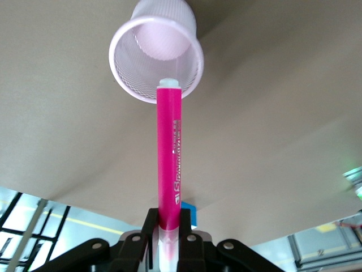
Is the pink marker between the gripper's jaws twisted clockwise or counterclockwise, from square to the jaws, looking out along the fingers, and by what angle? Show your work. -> Ends: lower (169,271); upper (169,79)
Axis, upper to lower (right, down, forward): x=-0.01, y=0.97, z=0.23
Fingers: x=0.01, y=-0.08, z=1.00
Result: Clockwise by 2°
